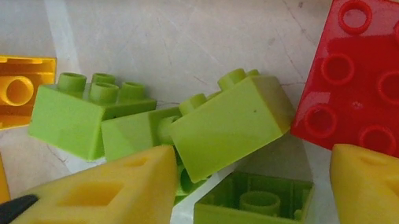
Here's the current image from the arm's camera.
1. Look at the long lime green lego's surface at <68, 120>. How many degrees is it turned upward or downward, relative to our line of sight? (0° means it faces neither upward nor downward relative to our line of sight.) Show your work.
Normal (right, down, forward): (-0.44, 0.10, -0.89)
Result: down by 7 degrees
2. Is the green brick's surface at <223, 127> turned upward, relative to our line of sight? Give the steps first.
Normal (right, down, forward): (-0.45, 0.10, -0.89)
Result: no
